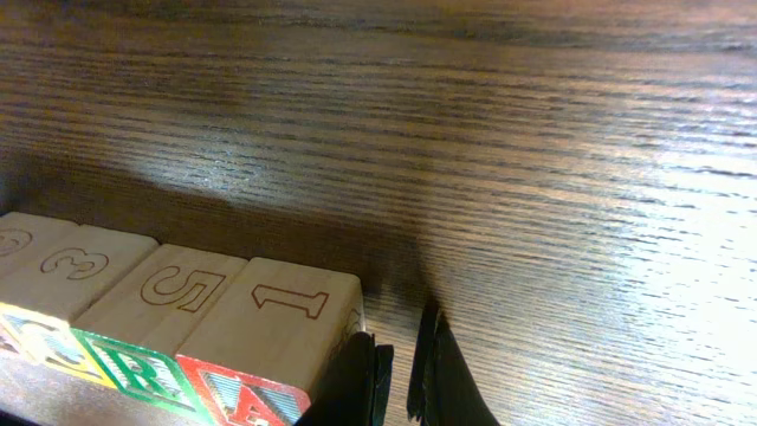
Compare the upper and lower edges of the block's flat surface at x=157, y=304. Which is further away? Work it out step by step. Normal (right, down, forward): [-0.05, -0.78, -0.62]
Result: The upper edge
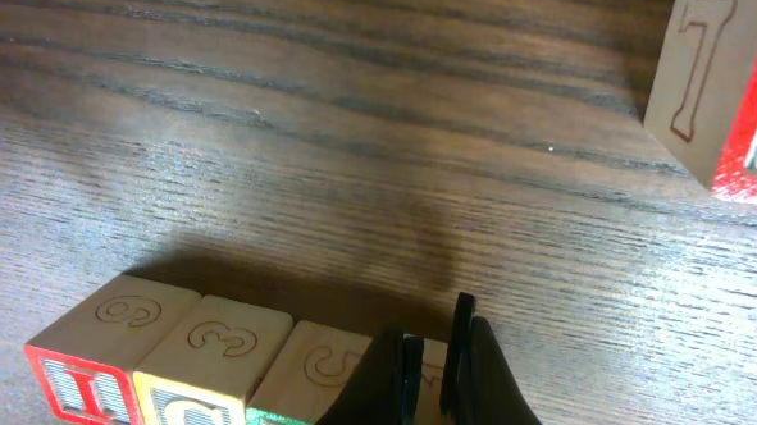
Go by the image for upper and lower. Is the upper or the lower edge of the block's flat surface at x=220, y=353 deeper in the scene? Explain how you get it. Normal (right, down, forward): [0.08, -0.84, -0.53]
Result: The upper edge
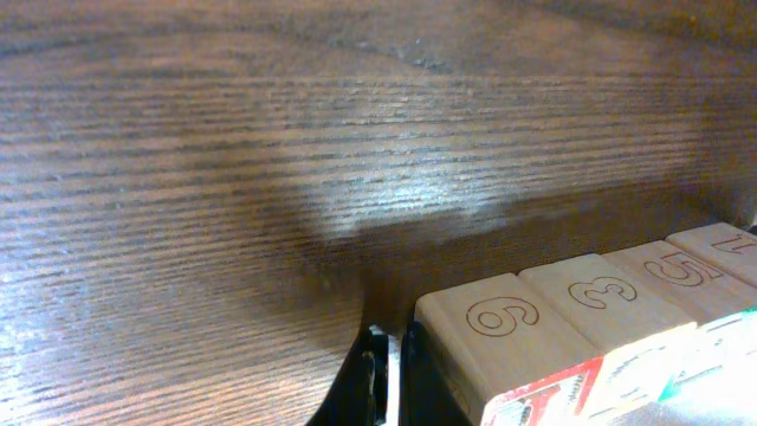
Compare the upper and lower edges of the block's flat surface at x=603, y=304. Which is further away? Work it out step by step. Normal (right, down, forward): [0.04, -0.83, -0.56]
Result: The upper edge
